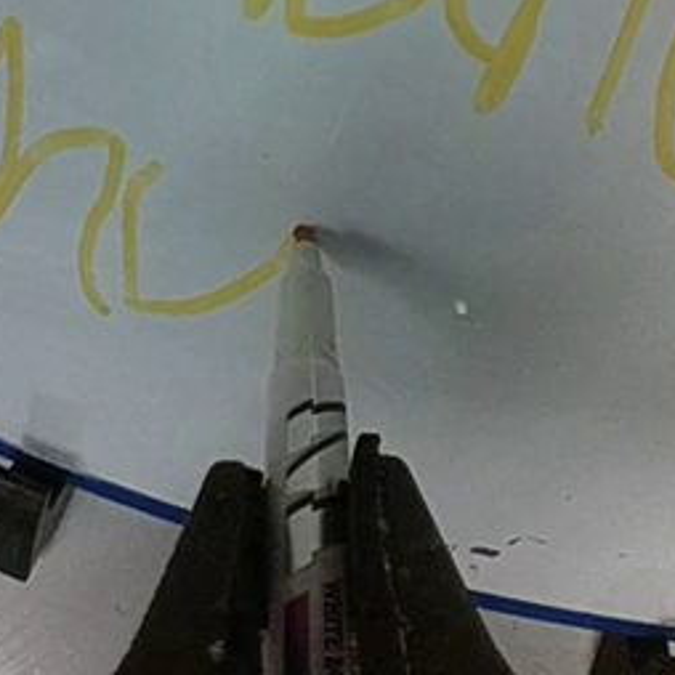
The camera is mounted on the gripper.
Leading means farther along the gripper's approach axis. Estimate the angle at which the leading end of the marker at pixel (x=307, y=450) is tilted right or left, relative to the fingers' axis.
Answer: 0 degrees
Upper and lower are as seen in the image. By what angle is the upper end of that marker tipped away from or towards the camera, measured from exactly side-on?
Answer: 49 degrees away from the camera
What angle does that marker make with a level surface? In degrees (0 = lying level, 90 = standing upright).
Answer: 38 degrees
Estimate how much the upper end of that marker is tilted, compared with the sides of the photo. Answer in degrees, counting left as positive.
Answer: 0
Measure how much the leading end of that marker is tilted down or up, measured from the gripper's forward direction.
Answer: 7 degrees down
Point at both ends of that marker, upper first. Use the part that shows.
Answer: (x=307, y=227) and (x=307, y=674)
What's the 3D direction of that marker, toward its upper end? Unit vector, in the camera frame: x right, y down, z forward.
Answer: x=-0.03, y=-0.61, z=0.79
